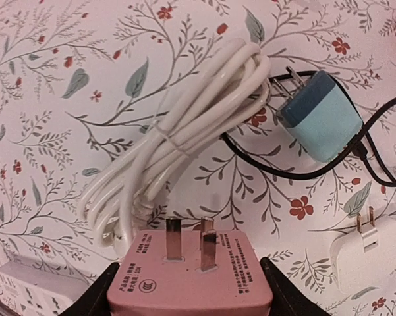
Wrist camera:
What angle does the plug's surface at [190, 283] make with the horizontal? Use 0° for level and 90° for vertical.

87 deg

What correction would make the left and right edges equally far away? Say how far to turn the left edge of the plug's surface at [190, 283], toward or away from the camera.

Turn it away from the camera by 1 deg

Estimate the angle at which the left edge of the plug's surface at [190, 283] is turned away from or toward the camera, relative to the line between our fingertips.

Toward the camera by 1 deg

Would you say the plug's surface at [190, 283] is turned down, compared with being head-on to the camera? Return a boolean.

False

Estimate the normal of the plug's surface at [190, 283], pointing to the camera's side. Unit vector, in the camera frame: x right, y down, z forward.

(0.01, -0.99, -0.17)

